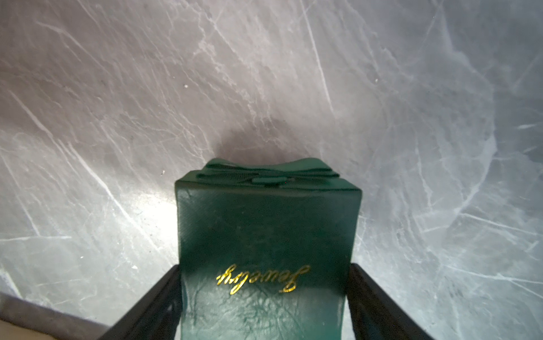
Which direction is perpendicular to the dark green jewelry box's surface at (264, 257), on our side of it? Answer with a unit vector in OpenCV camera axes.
(0.07, 0.18, -0.98)
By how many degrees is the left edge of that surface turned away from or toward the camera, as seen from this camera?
2 degrees toward.
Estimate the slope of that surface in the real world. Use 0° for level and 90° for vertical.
2 degrees.
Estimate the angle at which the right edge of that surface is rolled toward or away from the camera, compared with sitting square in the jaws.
3 degrees away.
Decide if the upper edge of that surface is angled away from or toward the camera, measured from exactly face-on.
Toward.
